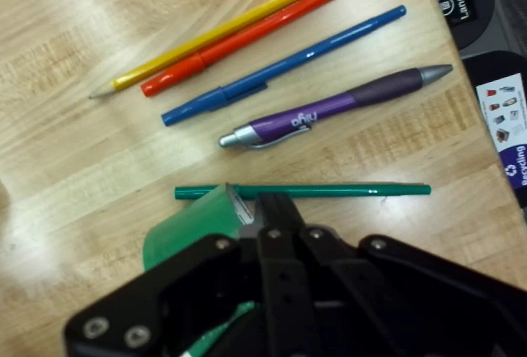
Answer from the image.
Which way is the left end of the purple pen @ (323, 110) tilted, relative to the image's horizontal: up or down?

Down.

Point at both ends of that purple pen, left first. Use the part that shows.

(220, 147) and (451, 64)

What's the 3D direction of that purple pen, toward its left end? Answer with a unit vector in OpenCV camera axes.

(-0.94, 0.33, -0.04)

